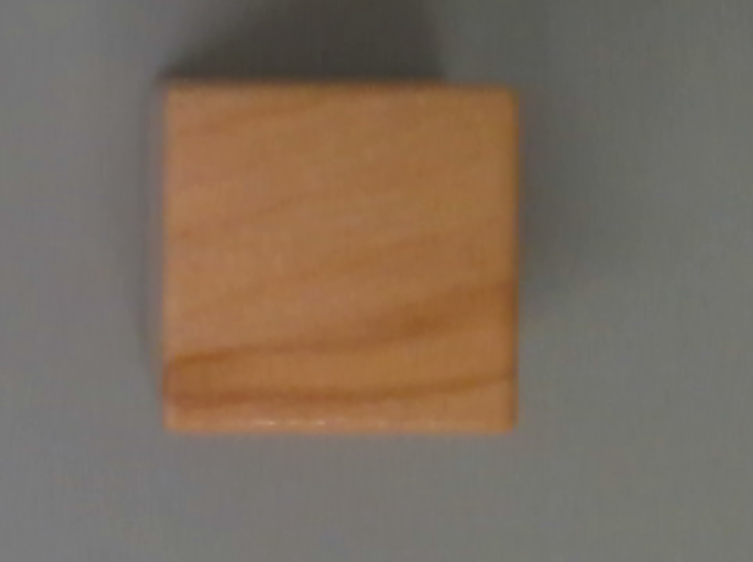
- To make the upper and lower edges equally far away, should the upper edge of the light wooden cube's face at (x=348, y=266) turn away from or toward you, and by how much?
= turn it 8° away from me
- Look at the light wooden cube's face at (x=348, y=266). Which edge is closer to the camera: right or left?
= left
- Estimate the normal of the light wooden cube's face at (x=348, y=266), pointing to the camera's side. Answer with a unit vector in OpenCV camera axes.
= x=0.18, y=0.14, z=-0.97
